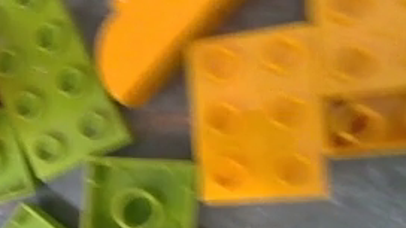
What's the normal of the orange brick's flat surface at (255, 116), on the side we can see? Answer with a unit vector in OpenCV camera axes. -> x=-0.03, y=-0.06, z=-1.00
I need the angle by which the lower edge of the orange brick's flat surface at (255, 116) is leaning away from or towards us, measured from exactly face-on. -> towards by 3 degrees
